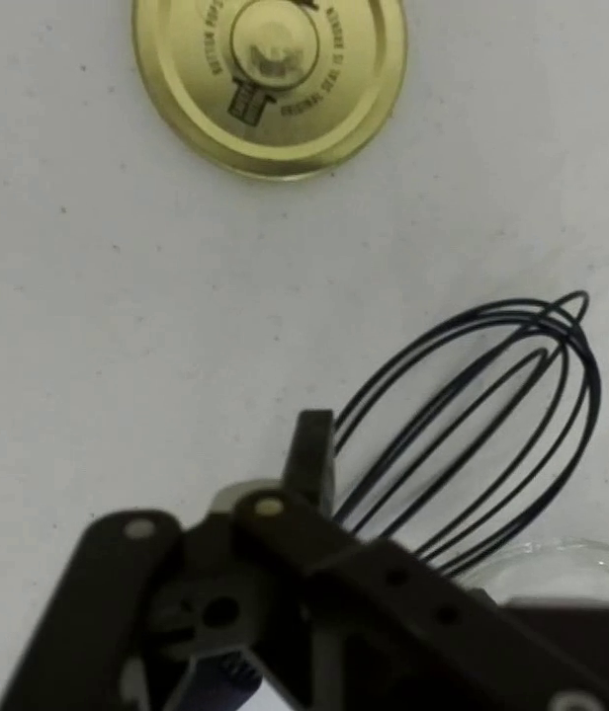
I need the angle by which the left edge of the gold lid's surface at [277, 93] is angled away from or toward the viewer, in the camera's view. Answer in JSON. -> {"direction": "toward", "degrees": 1}
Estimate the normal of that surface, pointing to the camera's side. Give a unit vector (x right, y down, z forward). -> [0.06, 0.32, -0.95]
